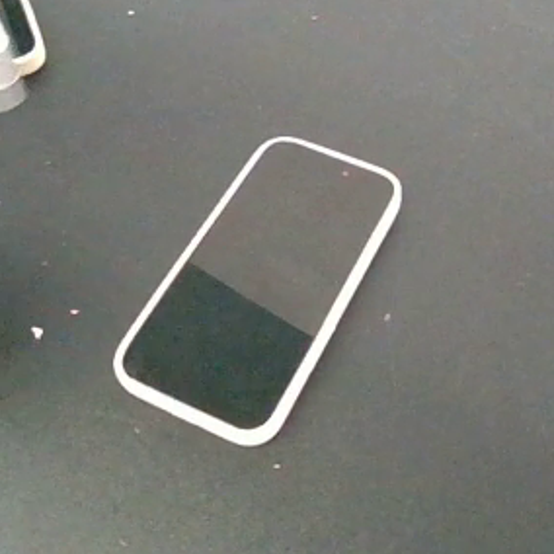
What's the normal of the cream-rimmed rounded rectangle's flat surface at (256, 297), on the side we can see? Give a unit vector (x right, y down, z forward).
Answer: x=-0.05, y=-0.55, z=-0.84
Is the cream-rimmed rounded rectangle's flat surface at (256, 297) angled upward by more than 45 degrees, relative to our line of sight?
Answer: no
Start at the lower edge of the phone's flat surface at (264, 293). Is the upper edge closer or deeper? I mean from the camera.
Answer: deeper
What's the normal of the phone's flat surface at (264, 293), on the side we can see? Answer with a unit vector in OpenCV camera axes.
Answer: x=-0.05, y=-0.55, z=-0.84
